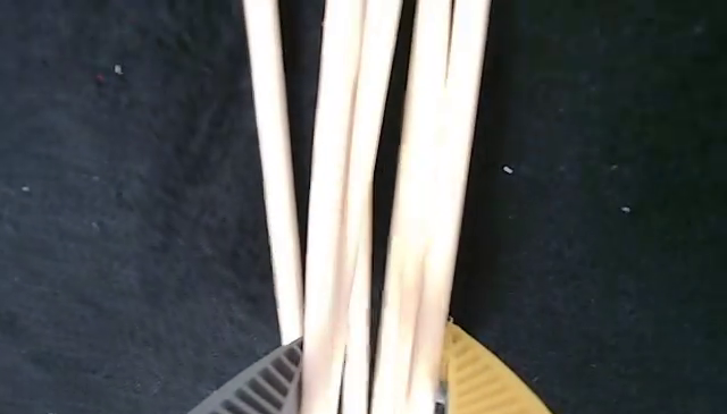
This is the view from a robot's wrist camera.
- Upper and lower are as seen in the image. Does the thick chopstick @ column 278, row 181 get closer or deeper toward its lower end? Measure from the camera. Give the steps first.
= Ends: lower column 291, row 342; upper column 262, row 0
Axis, upper to lower (right, down, forward): (0.04, 0.98, 0.20)
Result: deeper
